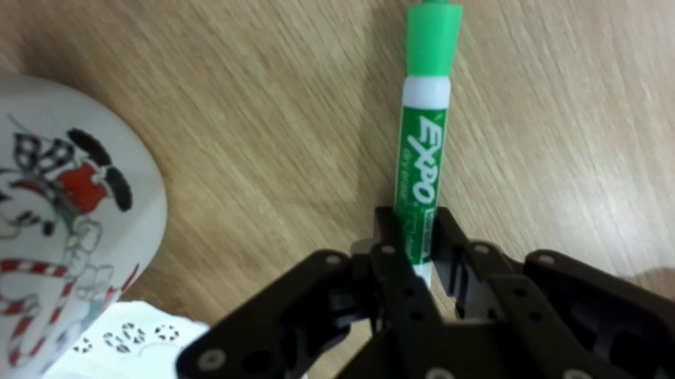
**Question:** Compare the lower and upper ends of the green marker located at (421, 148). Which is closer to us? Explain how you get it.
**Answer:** Ends: upper (432, 0); lower (411, 284)
Axis, lower to upper (right, down, forward): [-0.01, -0.93, -0.36]
Result: upper

